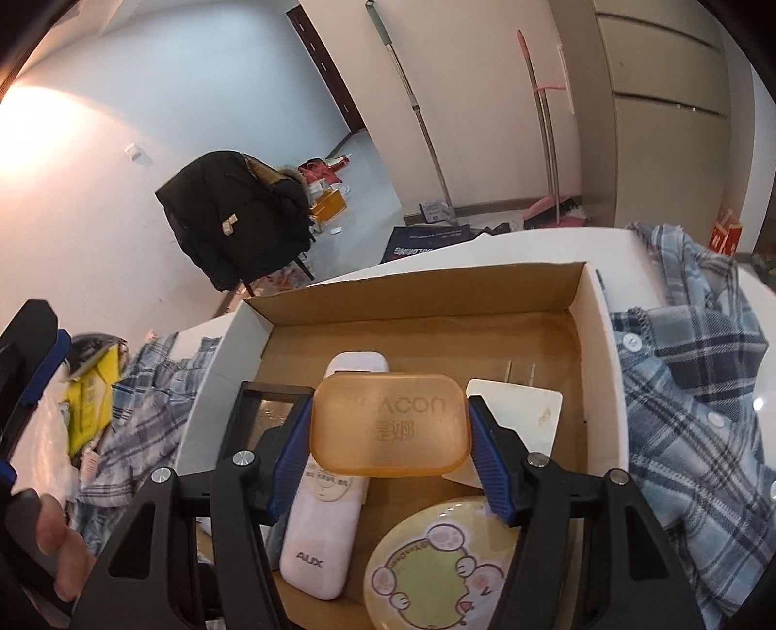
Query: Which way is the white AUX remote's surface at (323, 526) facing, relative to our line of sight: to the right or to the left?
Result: Left.
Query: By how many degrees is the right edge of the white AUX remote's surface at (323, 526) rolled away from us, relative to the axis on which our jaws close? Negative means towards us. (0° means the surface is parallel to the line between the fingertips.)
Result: -21
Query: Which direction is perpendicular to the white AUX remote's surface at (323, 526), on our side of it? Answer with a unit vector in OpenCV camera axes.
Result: [-0.35, -0.56, -0.75]
